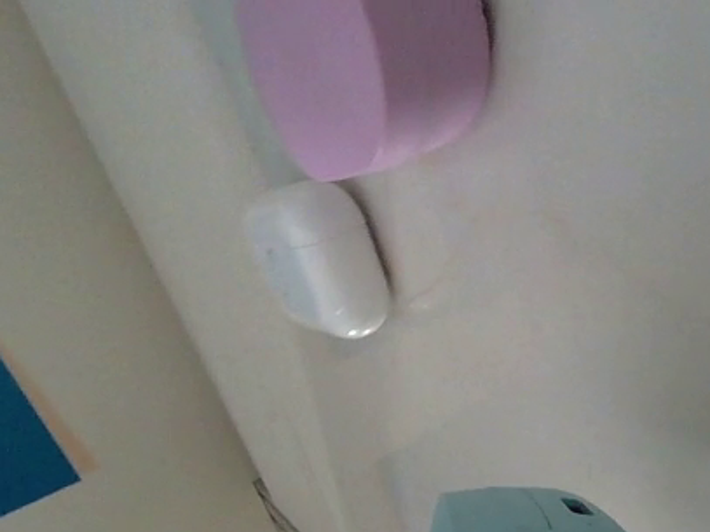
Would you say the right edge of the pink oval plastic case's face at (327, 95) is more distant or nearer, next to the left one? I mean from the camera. Nearer
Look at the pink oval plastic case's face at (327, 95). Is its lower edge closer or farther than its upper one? Farther
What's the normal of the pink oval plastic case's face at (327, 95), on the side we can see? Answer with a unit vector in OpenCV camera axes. (-0.83, 0.41, -0.37)
